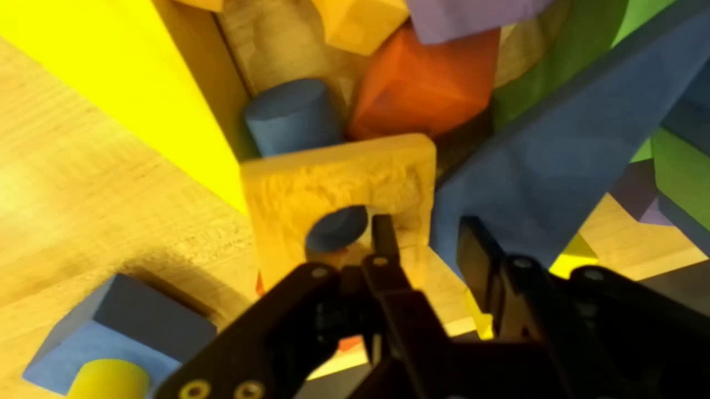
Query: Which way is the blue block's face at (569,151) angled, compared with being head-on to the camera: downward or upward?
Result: Downward.
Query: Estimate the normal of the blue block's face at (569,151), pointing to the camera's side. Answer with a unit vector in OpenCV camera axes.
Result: [-0.27, 0.57, -0.78]
